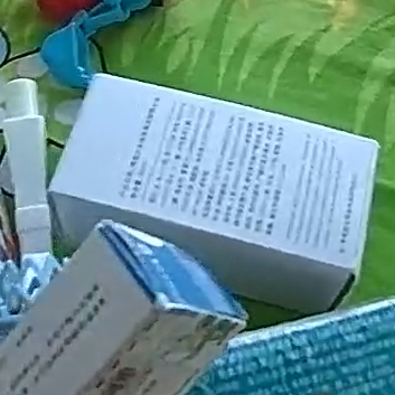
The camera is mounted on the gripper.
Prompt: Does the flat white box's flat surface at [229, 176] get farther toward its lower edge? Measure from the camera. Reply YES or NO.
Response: NO

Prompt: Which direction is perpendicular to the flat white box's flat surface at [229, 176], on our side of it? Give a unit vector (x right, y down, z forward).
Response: x=0.04, y=-0.46, z=-0.89

